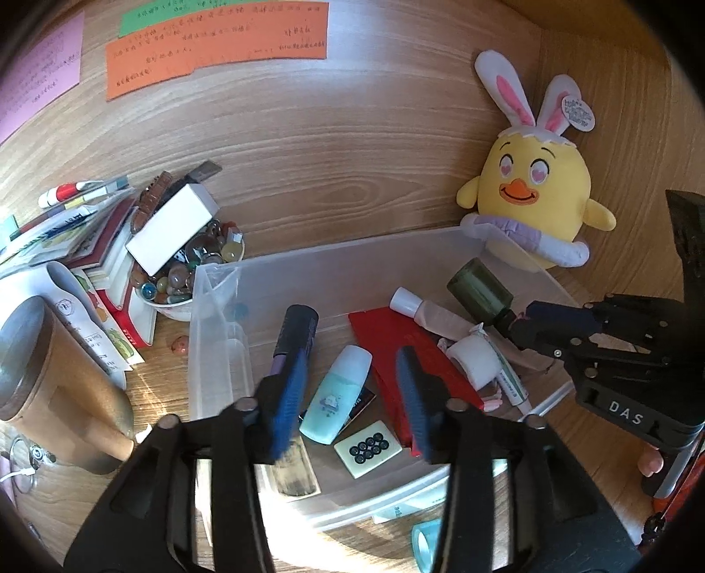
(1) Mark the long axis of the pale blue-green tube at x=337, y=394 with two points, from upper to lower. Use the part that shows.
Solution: x=360, y=347 and x=313, y=441
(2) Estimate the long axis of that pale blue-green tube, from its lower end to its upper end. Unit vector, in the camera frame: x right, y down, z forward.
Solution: x=0.37, y=-0.61, z=0.70
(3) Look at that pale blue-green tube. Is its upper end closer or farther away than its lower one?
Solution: Farther away.
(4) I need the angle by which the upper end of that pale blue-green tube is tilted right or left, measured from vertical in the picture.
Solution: Right by 26 degrees.
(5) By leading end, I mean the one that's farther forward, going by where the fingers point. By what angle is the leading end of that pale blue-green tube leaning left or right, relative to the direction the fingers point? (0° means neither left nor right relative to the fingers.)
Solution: Right by 24 degrees.
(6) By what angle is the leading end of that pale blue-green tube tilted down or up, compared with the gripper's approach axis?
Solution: Up by 26 degrees.
